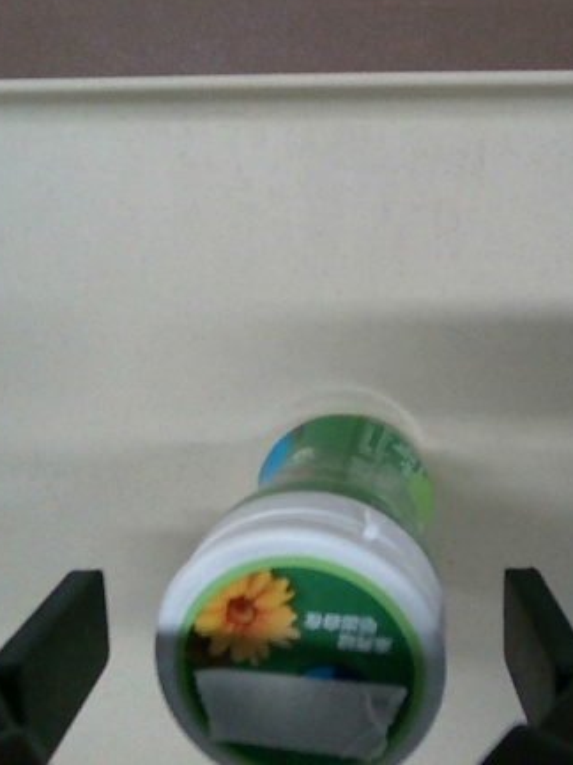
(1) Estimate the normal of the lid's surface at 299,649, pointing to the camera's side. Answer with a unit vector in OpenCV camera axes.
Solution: (-0.18, 0.18, -0.97)
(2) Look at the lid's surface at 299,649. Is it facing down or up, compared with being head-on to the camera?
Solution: down
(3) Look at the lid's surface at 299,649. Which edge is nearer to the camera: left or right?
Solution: the right edge
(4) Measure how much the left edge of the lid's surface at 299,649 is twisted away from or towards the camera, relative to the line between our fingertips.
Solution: 5° away from the camera
